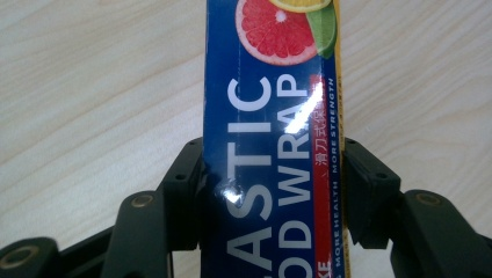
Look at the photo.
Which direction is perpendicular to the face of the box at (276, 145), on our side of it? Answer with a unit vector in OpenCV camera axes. x=-0.07, y=-0.18, z=-0.98
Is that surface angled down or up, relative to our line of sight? up
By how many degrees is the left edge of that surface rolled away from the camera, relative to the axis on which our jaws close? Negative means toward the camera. 4
